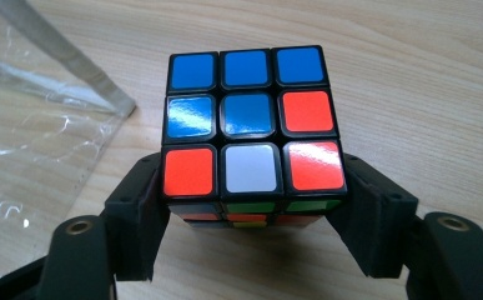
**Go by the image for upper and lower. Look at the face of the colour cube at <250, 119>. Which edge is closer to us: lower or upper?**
lower

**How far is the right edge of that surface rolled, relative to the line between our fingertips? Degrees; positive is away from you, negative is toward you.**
-5

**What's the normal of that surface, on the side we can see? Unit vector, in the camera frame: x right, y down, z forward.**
(-0.02, -0.36, -0.93)

